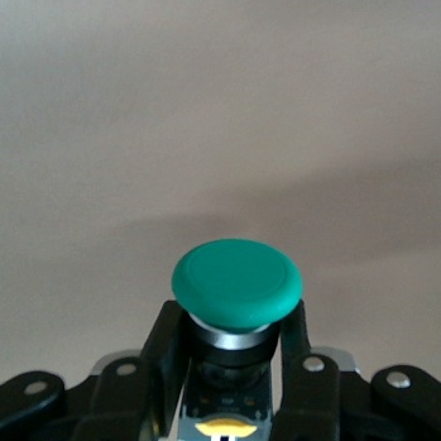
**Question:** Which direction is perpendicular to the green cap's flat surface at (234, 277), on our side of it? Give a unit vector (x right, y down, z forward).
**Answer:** [0.03, -0.81, -0.59]

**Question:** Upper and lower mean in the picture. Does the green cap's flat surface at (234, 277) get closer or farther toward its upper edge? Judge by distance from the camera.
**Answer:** farther

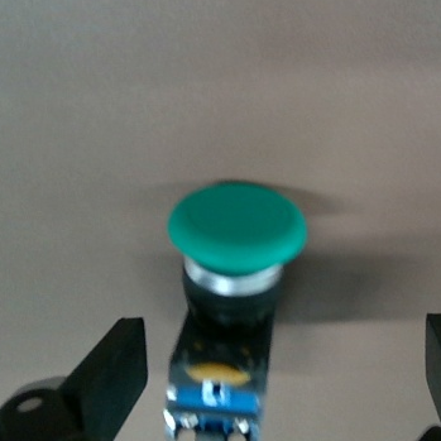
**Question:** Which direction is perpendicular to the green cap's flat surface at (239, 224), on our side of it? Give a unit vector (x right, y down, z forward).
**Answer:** [0.07, -0.74, -0.67]

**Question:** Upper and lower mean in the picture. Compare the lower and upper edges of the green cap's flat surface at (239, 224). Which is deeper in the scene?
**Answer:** the upper edge

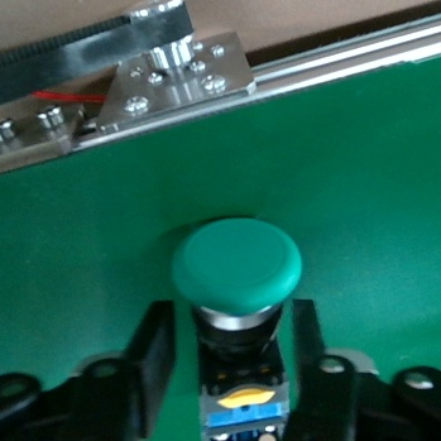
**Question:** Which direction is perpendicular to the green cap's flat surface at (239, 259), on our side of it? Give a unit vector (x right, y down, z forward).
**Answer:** [-0.06, -0.76, -0.65]

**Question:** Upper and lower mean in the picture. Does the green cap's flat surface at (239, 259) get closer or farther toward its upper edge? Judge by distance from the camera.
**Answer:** farther

